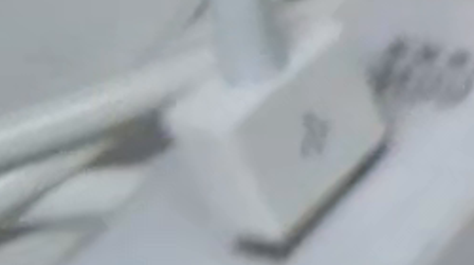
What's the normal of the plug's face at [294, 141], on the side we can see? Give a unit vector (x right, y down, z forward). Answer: x=0.70, y=0.24, z=-0.67
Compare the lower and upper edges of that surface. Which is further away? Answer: Lower.
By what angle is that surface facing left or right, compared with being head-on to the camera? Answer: Right by 48 degrees.
